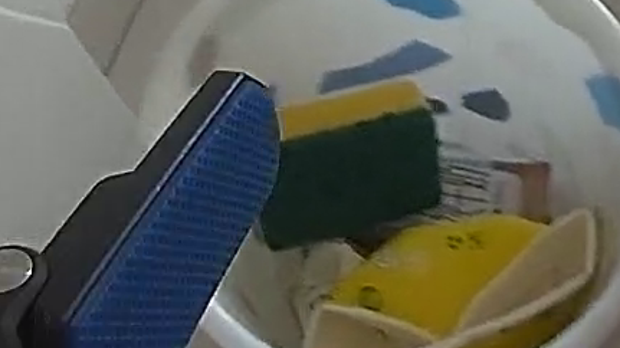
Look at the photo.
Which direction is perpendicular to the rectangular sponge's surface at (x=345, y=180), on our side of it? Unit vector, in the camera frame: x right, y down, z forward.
x=0.17, y=0.51, z=-0.84

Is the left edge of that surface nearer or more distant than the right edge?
nearer

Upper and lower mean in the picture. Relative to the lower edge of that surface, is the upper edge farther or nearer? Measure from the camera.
nearer

